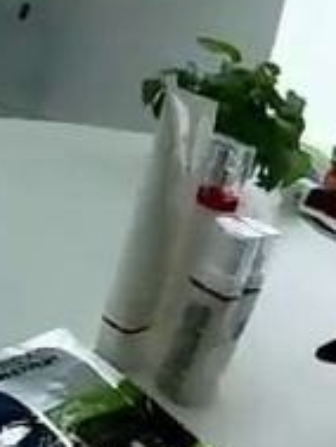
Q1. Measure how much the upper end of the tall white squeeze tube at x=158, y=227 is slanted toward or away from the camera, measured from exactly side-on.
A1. 17 deg toward.

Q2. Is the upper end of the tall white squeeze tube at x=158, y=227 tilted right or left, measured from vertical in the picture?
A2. Right.

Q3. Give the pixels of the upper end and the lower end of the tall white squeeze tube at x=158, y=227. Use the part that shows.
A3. x=196, y=89 and x=114, y=366

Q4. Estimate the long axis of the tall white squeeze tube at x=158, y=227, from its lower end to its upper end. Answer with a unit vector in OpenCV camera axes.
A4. (0.30, -0.92, -0.26)

